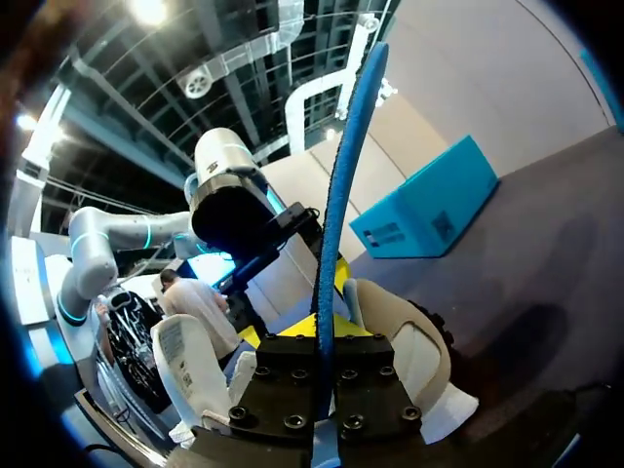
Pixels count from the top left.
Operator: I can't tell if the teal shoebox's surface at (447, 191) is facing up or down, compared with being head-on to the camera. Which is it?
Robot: up
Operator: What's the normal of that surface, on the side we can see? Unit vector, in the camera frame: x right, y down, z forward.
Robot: (0.07, -0.11, -0.99)
